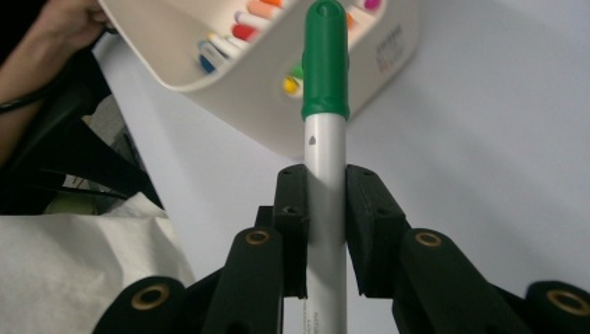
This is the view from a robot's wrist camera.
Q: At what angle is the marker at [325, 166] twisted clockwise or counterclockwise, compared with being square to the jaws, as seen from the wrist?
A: 0°.
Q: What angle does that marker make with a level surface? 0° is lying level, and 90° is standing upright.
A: 8°.
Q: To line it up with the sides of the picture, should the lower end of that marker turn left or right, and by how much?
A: 0°.
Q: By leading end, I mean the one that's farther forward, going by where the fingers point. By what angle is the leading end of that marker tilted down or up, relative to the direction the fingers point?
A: Up by 64°.
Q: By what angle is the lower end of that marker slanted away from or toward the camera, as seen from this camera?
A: Toward the camera by 11°.
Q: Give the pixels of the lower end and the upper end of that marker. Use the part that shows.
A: [326, 332] and [324, 0]
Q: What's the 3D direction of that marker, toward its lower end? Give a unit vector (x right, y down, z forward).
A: x=-0.01, y=0.99, z=-0.14
